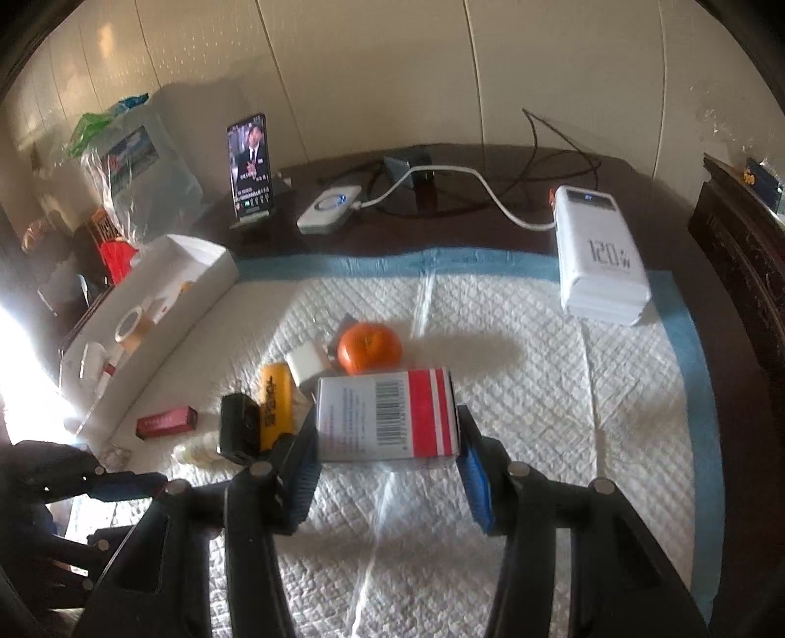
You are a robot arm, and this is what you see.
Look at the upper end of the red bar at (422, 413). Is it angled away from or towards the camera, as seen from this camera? Away
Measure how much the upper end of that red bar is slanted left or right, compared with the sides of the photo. Left by 5°
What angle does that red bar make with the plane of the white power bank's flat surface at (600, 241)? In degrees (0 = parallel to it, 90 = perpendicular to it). 6°
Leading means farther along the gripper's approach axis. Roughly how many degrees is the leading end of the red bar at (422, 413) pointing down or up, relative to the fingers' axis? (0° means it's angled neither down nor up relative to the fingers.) Up by 41°
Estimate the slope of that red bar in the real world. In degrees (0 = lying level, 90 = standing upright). 6°
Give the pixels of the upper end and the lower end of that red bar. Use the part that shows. (418, 370) and (426, 457)
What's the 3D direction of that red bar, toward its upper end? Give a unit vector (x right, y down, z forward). (-0.05, -0.81, 0.59)
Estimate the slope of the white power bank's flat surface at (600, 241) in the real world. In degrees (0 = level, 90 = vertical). 2°
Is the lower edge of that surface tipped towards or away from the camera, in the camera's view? Towards
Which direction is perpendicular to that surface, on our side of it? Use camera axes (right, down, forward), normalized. (-0.21, -0.65, -0.73)
